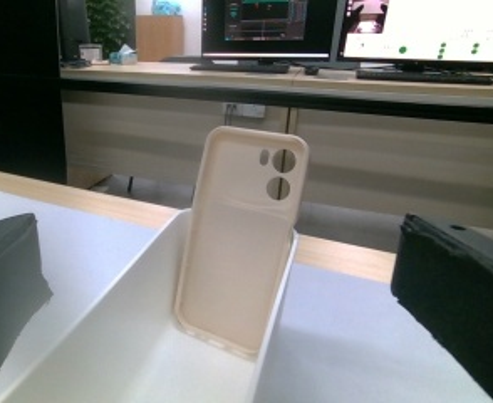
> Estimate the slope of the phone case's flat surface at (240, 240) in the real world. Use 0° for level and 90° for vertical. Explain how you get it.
Normal (right, down, forward): (-0.26, 0.04, -0.96)
Up: (0.05, -0.89, -0.46)
Result: 67 degrees
